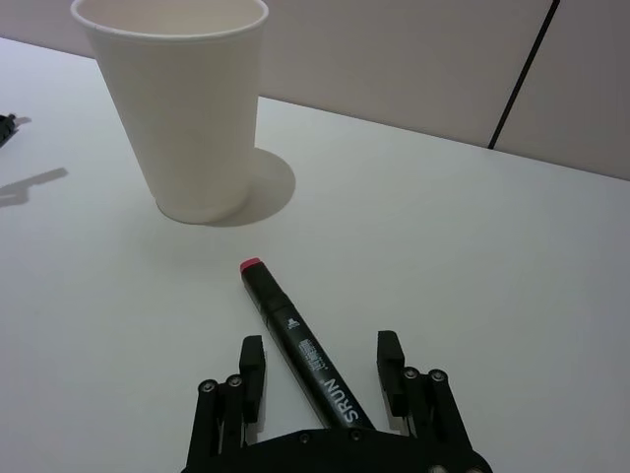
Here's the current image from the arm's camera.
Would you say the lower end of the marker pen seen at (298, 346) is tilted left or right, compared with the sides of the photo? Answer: Right
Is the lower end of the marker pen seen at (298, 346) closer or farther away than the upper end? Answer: Closer
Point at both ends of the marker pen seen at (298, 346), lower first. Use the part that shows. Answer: (357, 440) and (246, 260)
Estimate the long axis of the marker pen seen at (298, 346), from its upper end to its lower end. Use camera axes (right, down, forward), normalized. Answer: (0.49, 0.57, -0.66)
